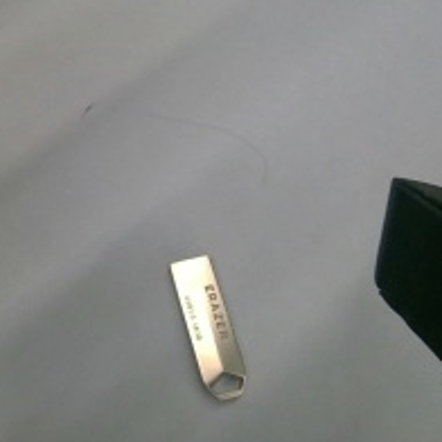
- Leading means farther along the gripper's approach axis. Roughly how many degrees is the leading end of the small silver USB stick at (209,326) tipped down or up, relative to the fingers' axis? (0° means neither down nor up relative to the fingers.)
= up by 45°
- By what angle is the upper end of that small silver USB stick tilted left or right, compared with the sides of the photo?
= left by 17°
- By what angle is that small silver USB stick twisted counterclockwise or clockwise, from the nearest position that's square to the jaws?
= counterclockwise by 17°
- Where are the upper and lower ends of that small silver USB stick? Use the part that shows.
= (189,259) and (231,399)
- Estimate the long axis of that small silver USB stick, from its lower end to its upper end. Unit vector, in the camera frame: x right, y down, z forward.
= (-0.30, -0.90, 0.30)
